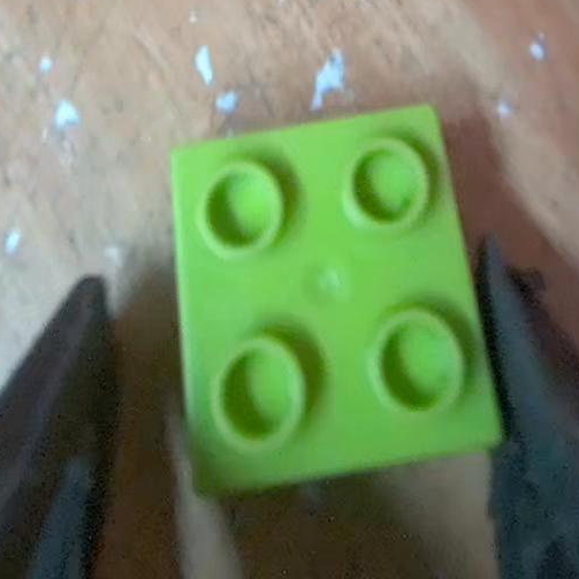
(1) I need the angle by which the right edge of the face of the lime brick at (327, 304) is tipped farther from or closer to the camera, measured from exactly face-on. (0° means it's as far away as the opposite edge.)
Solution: 0°
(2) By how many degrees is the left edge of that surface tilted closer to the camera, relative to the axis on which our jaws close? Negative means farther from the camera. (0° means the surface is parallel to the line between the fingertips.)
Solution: -2
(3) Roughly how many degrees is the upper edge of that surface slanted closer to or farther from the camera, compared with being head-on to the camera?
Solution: 0°
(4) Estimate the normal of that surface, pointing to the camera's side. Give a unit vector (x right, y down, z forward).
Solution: [-0.04, -0.02, -1.00]
